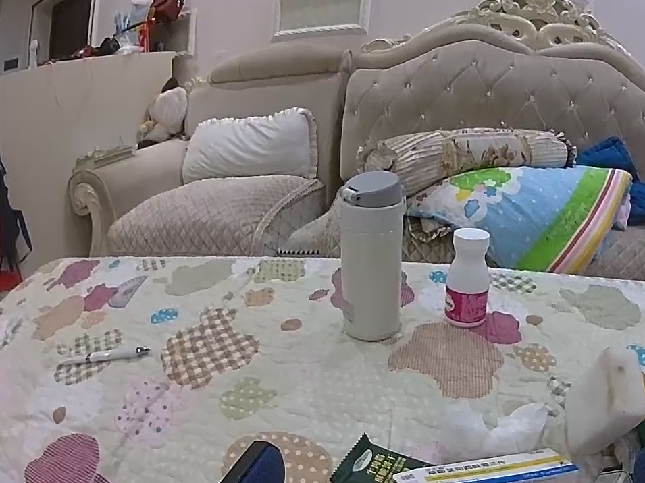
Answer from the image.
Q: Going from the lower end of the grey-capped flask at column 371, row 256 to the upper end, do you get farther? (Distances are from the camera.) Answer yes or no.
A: no
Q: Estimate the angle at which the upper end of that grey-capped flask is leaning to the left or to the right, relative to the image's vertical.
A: to the right by 1 deg
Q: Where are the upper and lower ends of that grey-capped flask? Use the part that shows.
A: column 373, row 170 and column 371, row 341
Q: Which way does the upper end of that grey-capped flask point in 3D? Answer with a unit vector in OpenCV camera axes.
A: x=-0.05, y=-0.92, z=-0.39
